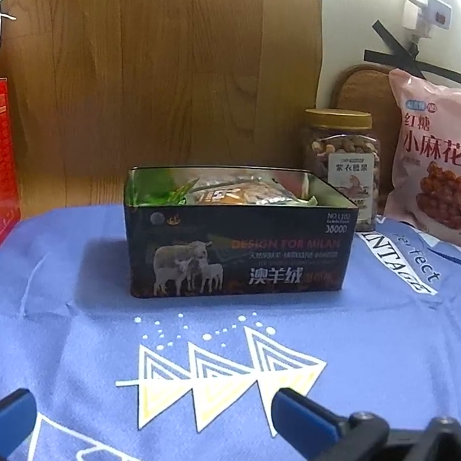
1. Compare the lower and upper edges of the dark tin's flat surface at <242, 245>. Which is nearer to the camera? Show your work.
Normal (right, down, forward): x=0.21, y=0.41, z=-0.89
Result: Upper
